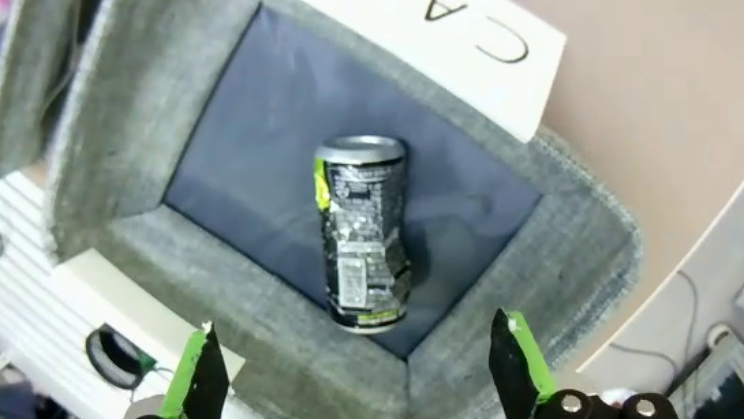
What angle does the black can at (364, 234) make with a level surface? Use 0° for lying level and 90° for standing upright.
2 degrees

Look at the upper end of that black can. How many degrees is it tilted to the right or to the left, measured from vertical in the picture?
left by 1 degree

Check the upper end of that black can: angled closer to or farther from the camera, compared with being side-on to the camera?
closer

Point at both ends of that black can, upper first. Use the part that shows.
(363, 136) and (366, 333)

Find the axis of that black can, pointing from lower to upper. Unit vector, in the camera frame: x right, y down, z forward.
x=-0.01, y=-0.93, z=-0.36

